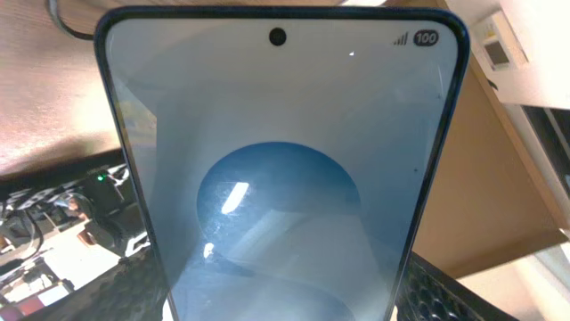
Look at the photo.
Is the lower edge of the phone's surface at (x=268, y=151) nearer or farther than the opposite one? farther
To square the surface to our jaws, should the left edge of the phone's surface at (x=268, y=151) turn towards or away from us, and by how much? turn it 2 deg towards us
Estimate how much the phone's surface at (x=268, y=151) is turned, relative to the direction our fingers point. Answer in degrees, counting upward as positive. 1
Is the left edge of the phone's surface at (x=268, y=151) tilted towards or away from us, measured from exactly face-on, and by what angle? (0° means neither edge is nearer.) 5 deg away
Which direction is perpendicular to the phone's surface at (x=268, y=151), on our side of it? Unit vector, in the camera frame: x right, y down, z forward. x=-0.03, y=0.42, z=-0.90
